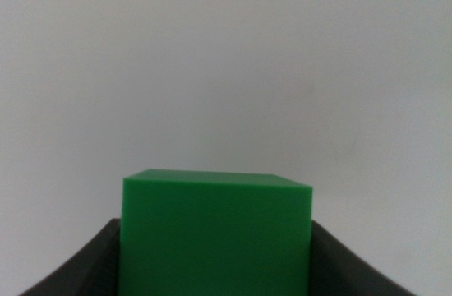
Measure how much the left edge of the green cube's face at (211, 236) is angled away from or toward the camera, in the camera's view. Toward by 4 deg.
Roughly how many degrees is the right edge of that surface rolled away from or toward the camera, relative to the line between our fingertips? 0 deg.
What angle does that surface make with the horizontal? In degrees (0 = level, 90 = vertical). 3 deg.
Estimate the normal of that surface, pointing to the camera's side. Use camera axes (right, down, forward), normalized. (0.10, -0.06, -0.99)
